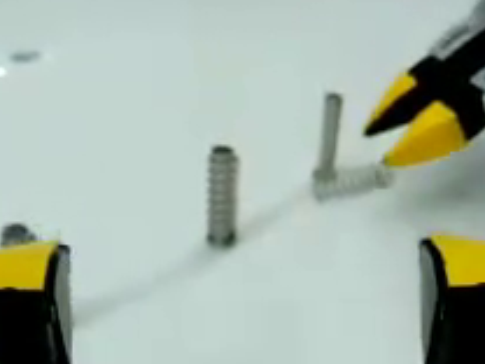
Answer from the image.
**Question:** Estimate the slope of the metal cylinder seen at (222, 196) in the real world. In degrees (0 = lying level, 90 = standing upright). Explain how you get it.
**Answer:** Ends: lower (222, 246); upper (222, 145)
Axis, upper to lower (right, down, forward): (-0.02, 0.83, 0.56)
Up: (0.03, -0.83, -0.56)
Result: 89°

